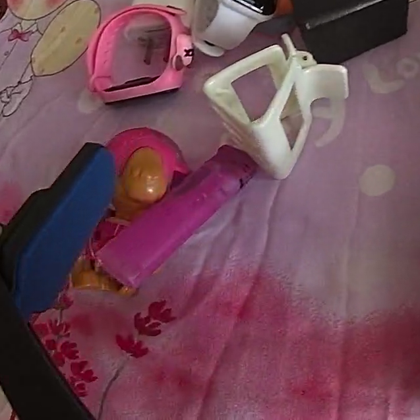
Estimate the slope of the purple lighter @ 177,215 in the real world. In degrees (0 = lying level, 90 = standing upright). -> 32°
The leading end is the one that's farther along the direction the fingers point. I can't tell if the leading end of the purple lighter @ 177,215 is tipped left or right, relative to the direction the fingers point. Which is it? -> Right
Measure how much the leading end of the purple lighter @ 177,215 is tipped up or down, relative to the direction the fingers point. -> 6° up
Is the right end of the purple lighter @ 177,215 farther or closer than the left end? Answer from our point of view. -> Farther
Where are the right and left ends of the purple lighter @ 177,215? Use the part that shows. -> 245,153 and 109,275
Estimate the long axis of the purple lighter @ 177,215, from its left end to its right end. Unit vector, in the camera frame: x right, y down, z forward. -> x=0.61, y=-0.61, z=0.50
